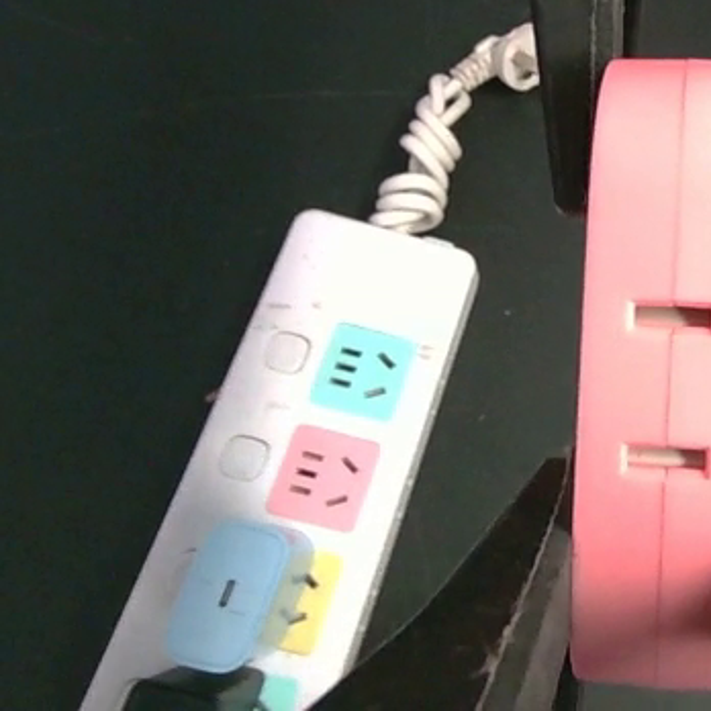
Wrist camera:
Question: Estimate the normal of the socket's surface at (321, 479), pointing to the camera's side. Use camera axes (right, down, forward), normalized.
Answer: (-0.15, -0.21, -0.96)

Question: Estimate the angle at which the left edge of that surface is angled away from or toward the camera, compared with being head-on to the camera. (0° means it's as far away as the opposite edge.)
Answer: Away from the camera by 11°

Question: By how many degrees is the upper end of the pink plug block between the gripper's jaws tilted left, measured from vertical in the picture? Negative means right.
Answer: 0

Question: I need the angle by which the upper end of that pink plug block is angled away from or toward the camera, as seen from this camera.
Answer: Toward the camera by 8°

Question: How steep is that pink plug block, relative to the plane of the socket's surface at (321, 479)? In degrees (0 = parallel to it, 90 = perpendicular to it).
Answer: 19°

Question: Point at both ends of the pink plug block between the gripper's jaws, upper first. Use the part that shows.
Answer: (670, 61) and (671, 688)

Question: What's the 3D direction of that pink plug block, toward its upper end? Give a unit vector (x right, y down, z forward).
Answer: (-0.01, -0.99, -0.11)

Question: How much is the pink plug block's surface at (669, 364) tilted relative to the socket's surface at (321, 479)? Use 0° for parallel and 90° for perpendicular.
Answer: 22°

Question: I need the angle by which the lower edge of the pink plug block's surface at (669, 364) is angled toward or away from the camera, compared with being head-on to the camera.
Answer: Away from the camera by 7°

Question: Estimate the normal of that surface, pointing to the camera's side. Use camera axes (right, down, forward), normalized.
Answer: (-0.36, 0.11, -0.93)

